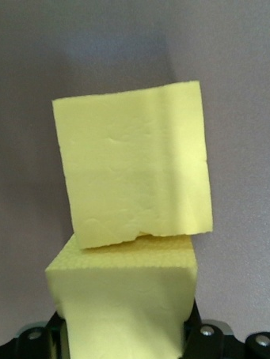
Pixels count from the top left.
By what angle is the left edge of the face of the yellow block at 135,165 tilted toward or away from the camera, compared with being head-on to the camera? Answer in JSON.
{"direction": "away", "degrees": 6}
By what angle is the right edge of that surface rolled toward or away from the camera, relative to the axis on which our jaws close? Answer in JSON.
{"direction": "toward", "degrees": 4}
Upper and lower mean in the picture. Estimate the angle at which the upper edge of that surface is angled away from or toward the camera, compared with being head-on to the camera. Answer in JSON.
{"direction": "toward", "degrees": 5}
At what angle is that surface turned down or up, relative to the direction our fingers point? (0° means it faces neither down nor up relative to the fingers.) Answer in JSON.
{"direction": "down", "degrees": 3}
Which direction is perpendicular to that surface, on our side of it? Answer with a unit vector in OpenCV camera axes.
(-0.11, 0.13, -0.99)
